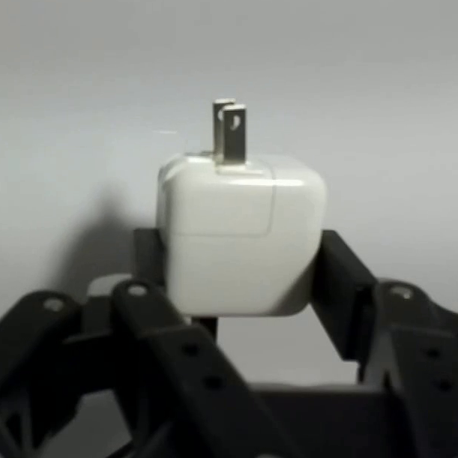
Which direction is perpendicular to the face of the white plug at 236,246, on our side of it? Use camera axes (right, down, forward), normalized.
[0.24, 0.32, -0.92]
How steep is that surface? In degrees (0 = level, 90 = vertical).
8°
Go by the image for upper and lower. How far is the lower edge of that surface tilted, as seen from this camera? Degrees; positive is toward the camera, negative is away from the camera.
-21
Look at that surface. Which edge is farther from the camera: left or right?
the right edge
